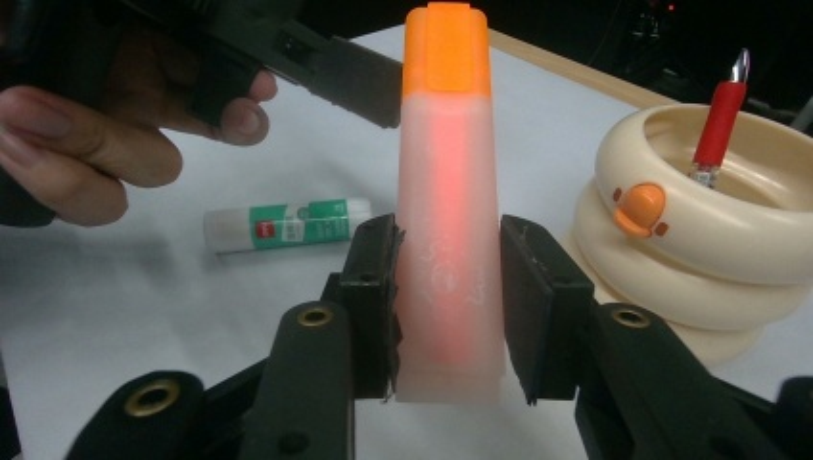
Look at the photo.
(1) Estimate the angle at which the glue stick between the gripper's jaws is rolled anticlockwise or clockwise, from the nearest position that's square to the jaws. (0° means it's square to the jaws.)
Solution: 0°
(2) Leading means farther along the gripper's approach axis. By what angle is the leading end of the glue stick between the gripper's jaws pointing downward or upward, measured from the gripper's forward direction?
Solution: Up by 55°
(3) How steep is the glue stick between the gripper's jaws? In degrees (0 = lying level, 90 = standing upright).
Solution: 29°
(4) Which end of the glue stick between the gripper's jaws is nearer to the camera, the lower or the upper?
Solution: Lower
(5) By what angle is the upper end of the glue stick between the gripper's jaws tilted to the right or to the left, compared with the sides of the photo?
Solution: Left by 2°
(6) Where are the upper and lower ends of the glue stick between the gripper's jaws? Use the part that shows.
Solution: [444, 3] and [456, 402]
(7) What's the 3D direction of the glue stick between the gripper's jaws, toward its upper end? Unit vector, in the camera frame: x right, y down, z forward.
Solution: x=0.00, y=-0.96, z=0.28
